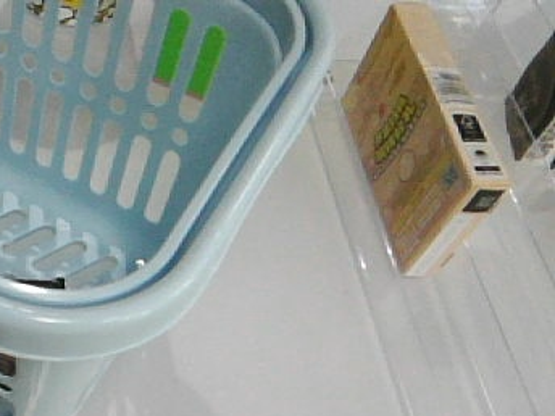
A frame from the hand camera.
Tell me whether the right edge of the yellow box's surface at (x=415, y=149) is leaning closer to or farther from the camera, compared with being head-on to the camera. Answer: Closer to the camera.
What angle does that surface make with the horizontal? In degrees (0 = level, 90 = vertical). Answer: 90 degrees.
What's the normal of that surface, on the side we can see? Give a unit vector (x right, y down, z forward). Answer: [-0.91, -0.03, -0.40]
